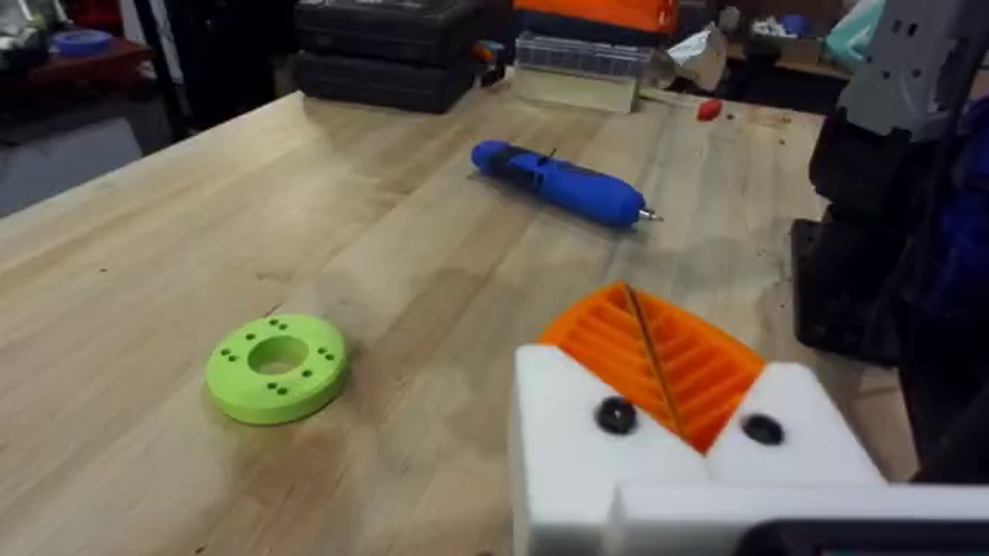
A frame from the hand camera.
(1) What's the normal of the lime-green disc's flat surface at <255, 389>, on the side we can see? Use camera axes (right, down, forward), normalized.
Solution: [0.04, -0.81, -0.59]
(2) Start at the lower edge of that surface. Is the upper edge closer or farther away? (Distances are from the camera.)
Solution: farther away
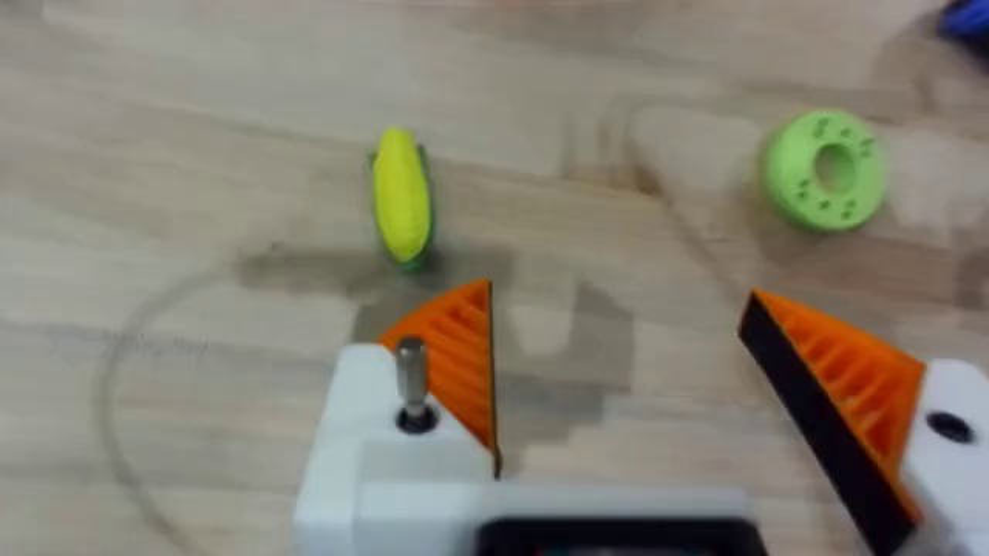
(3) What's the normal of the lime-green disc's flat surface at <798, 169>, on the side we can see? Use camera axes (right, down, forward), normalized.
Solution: [0.18, -0.06, -0.98]
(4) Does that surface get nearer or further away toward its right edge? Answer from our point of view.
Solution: further away
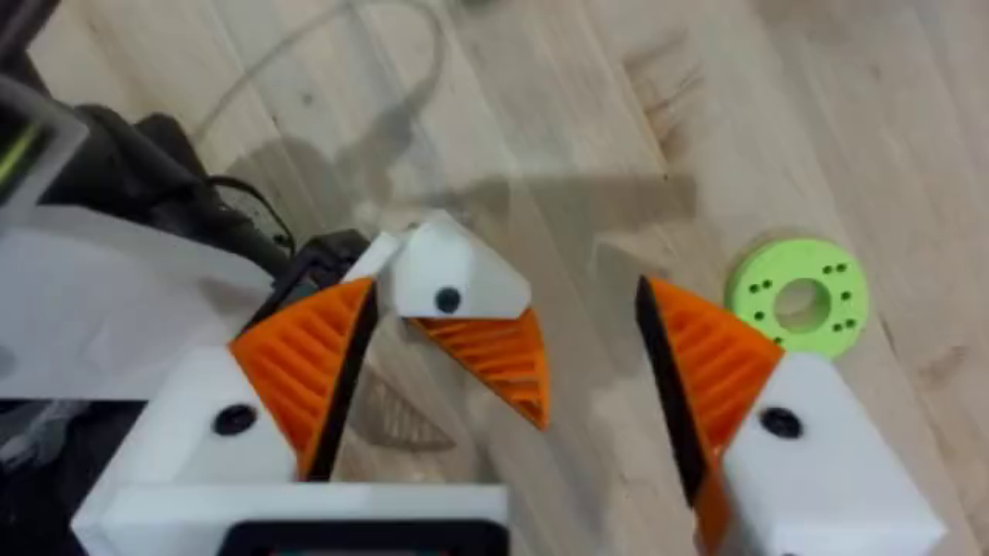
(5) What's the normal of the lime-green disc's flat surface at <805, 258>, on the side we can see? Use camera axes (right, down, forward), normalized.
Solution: [-0.05, 0.13, -0.99]
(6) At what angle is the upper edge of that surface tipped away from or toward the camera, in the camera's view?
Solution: 6° toward
